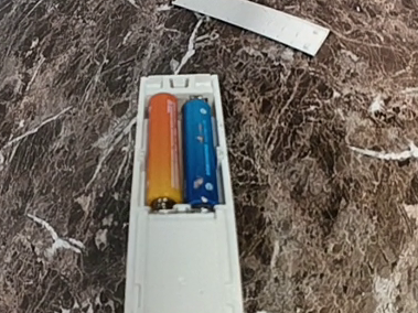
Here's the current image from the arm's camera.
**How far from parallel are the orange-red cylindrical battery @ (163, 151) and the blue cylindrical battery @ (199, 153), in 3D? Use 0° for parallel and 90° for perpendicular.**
1 degree

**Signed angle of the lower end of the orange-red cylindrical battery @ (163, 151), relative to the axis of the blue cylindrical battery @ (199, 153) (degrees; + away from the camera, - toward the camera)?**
0

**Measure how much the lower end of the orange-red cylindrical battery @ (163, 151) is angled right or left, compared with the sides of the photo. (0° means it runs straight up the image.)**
right by 2 degrees

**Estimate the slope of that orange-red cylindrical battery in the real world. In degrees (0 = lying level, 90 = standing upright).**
14 degrees

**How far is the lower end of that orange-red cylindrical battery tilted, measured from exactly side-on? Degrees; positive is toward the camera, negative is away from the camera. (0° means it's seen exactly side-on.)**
41

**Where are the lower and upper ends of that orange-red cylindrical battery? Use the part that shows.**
(164, 208) and (161, 94)

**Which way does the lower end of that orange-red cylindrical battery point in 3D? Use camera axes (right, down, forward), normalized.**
(0.10, 0.78, -0.62)

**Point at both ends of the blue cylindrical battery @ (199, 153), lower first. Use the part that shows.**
(203, 208) and (194, 99)

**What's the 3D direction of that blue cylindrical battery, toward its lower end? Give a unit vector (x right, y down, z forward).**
(0.08, 0.78, -0.62)

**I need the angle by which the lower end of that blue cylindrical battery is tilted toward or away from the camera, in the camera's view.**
toward the camera by 40 degrees

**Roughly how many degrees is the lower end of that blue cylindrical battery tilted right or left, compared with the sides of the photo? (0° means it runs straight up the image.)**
right by 4 degrees

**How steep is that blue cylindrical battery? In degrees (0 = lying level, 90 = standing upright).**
14 degrees

